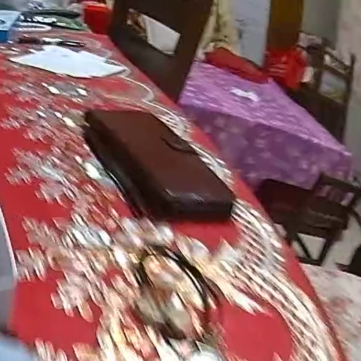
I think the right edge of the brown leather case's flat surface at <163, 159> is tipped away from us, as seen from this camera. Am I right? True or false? True
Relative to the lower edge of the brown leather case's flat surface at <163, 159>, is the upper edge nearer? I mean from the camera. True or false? False
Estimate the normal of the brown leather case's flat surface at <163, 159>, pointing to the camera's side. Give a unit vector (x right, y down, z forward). (0.28, -0.85, -0.44)
